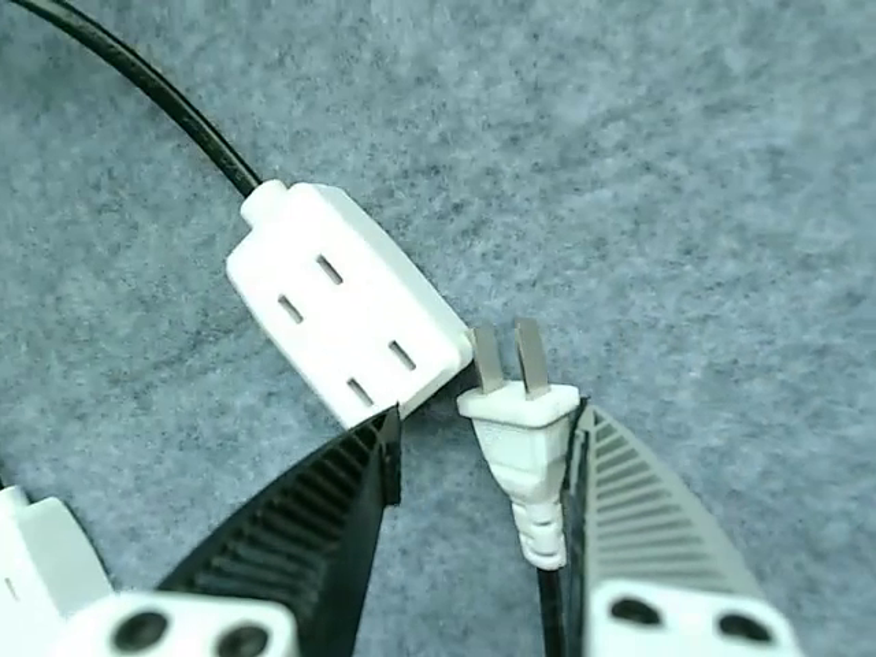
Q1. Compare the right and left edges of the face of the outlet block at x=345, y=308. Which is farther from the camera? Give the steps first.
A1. Normal (right, down, forward): x=-0.30, y=0.14, z=-0.94
Result: Left.

